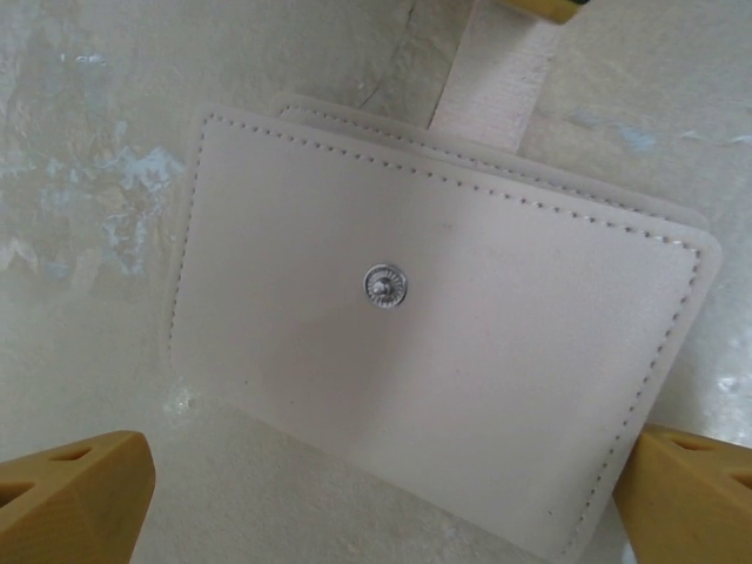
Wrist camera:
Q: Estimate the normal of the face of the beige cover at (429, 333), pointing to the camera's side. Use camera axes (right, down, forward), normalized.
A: (-0.30, 0.18, -0.94)
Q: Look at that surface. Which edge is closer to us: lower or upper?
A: upper
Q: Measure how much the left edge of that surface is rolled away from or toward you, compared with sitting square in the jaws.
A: away by 18 degrees
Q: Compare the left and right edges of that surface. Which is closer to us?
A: right
